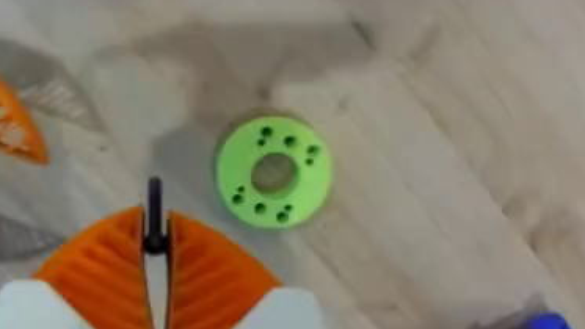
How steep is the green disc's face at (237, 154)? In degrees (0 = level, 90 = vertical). 1°
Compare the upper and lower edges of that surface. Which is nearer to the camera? The upper edge
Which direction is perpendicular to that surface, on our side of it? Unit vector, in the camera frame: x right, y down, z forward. x=0.18, y=0.24, z=-0.95
